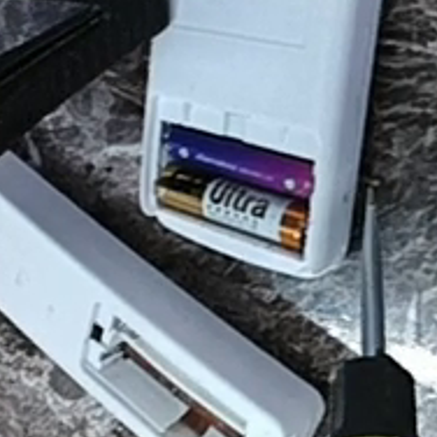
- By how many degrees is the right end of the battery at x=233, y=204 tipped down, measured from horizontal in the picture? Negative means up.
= 17
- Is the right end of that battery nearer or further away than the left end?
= nearer
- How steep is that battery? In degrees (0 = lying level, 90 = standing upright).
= 1 degree
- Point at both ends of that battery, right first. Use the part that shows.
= x=308, y=228 and x=158, y=181
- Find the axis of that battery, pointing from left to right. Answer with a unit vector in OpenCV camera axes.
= (0.79, 0.26, -0.56)
